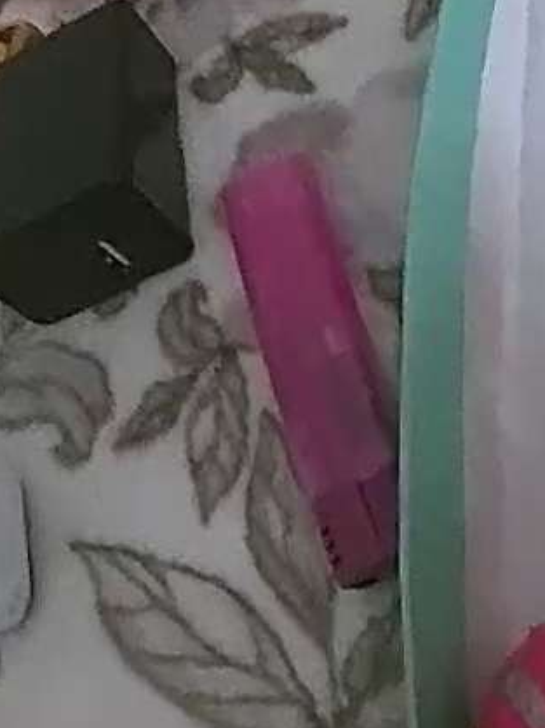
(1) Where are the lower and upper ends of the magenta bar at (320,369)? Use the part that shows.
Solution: (383,577) and (269,156)
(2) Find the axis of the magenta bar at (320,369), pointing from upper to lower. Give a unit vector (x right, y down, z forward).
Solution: (0.22, 0.86, -0.45)
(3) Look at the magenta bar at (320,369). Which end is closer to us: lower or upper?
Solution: the lower end
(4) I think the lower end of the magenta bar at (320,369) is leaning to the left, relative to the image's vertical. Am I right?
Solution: nope
